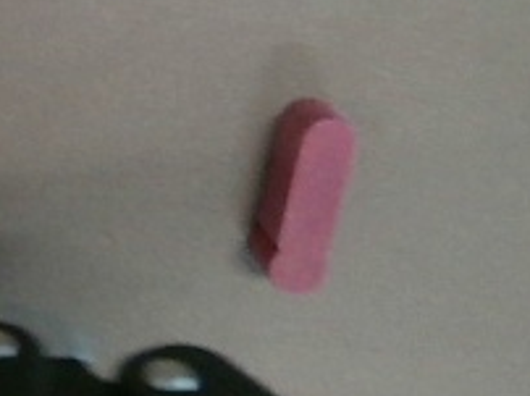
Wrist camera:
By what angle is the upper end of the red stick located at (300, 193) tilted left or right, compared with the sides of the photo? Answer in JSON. {"direction": "right", "degrees": 11}
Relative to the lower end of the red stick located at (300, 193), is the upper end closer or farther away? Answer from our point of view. Closer.
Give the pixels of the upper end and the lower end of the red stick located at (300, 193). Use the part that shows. (318, 99) and (281, 289)
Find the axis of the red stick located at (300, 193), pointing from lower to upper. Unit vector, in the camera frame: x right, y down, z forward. [0.20, -0.88, -0.43]
